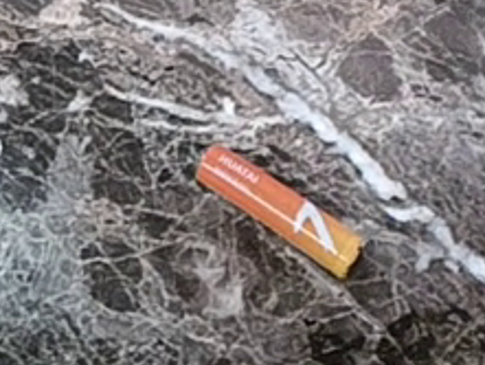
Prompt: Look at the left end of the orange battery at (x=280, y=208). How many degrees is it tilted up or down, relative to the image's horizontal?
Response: 34 degrees up.

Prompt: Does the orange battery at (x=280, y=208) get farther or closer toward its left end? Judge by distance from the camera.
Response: Farther.

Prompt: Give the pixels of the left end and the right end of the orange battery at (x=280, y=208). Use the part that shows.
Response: (x=203, y=158) and (x=355, y=261)

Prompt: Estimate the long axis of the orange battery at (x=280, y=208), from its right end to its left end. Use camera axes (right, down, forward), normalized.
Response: [-0.84, -0.51, 0.20]

